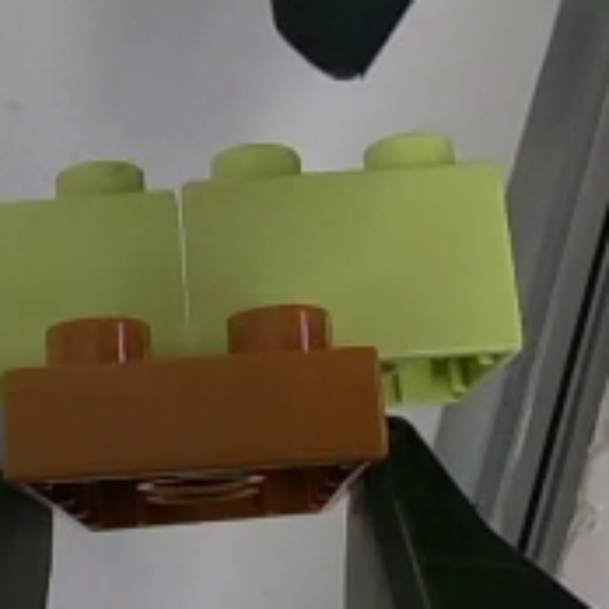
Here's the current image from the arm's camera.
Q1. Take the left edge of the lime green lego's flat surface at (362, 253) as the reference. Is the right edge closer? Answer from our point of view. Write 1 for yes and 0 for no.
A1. 0

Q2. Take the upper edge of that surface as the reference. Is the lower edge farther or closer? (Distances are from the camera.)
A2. Closer

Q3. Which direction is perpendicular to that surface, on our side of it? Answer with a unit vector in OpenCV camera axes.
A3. (0.12, -0.25, -0.96)

